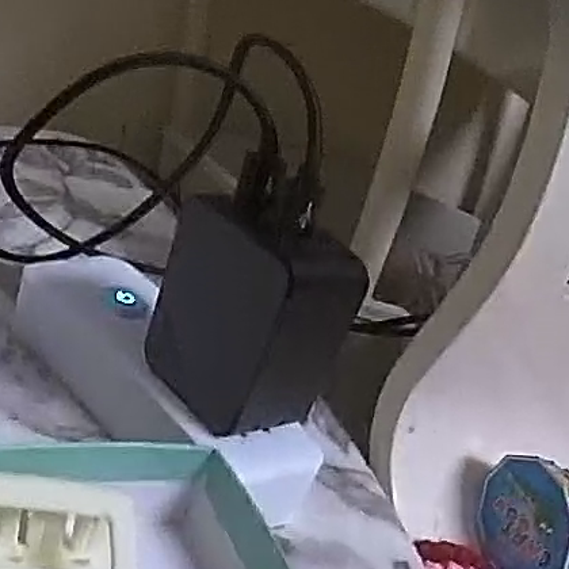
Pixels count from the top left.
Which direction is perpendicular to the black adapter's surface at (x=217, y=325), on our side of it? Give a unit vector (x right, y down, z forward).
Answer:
(-0.61, 0.14, -0.78)
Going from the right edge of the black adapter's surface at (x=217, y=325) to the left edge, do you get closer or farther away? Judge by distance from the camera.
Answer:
Farther away
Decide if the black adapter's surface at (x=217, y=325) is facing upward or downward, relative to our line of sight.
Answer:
Downward
